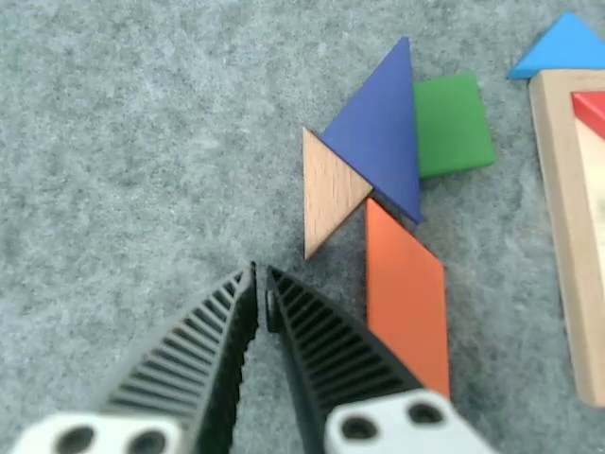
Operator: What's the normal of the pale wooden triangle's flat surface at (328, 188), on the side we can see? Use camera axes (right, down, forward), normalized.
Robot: (0.05, -0.13, -0.99)
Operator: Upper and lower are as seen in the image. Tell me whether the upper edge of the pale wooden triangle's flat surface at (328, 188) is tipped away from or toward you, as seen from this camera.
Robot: Away from me.
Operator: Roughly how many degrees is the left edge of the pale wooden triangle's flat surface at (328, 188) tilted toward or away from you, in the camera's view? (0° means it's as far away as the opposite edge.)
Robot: 6° toward me.
